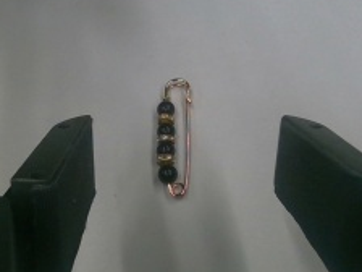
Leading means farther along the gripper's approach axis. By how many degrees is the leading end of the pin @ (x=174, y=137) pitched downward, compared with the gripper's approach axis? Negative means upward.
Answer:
-40
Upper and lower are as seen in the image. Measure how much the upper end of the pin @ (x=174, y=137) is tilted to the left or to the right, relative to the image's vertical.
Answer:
to the right by 2°
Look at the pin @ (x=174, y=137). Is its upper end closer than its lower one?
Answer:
no
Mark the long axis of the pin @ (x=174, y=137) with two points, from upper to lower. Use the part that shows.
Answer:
(x=176, y=78) and (x=173, y=196)
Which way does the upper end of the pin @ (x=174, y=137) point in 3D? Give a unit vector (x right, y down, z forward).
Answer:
[0.02, -0.87, 0.49]
